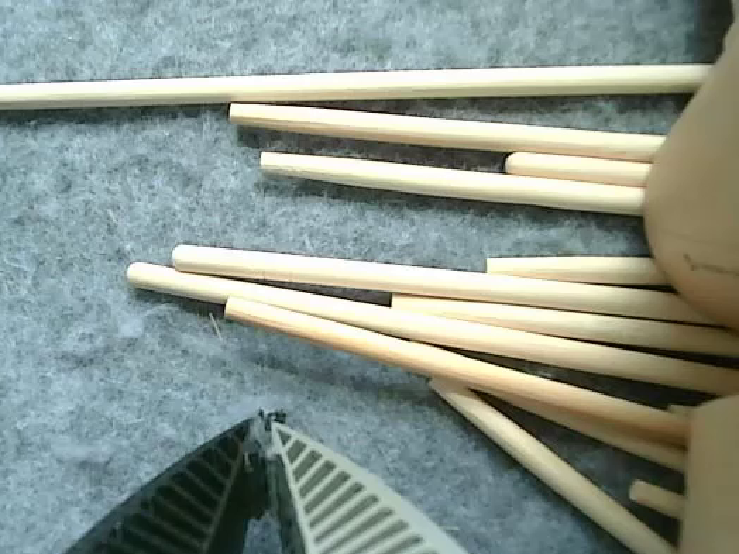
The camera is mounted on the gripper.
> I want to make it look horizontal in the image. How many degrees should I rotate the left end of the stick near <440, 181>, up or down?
turn it 7° down
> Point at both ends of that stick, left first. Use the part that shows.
<260, 161> and <642, 204>
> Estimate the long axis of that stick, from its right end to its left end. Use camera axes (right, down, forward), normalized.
x=-0.99, y=-0.14, z=0.03
